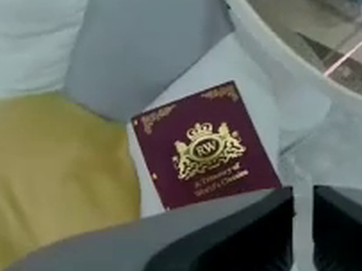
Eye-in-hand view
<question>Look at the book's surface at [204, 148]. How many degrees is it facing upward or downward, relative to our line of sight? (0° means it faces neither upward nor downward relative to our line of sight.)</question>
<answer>1° up</answer>
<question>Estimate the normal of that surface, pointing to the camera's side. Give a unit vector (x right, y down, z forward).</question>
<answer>(-0.09, -0.07, -0.99)</answer>
